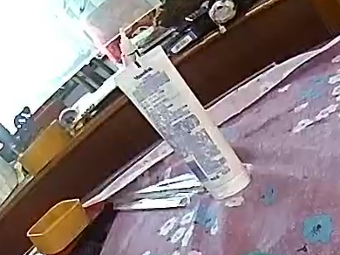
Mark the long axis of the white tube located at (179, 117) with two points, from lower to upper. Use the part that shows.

(239, 196) and (119, 41)

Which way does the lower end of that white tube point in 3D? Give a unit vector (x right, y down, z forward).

(0.62, 0.78, 0.08)

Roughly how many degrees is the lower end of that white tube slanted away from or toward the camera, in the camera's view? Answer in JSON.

{"direction": "away", "degrees": 5}

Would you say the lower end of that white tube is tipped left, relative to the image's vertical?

no

